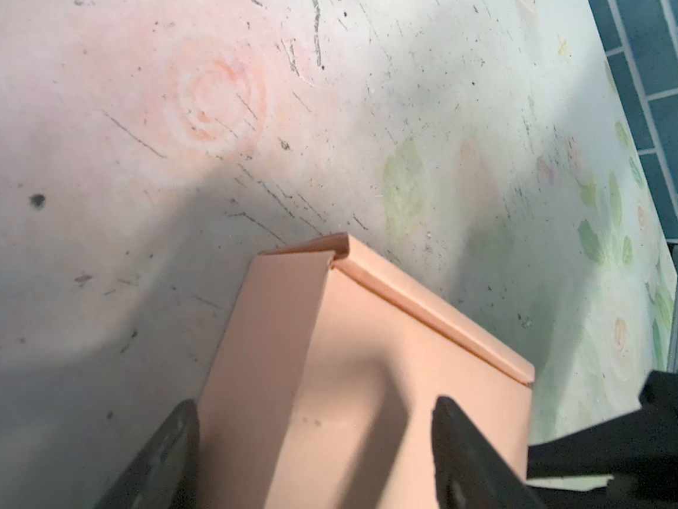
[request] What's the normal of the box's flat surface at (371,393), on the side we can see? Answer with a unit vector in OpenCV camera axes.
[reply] [0.66, -0.04, -0.75]
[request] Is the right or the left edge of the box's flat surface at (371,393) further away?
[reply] The right edge
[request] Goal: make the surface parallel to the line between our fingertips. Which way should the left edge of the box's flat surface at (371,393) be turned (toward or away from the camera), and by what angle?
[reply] Turn it away from the camera by 37 deg
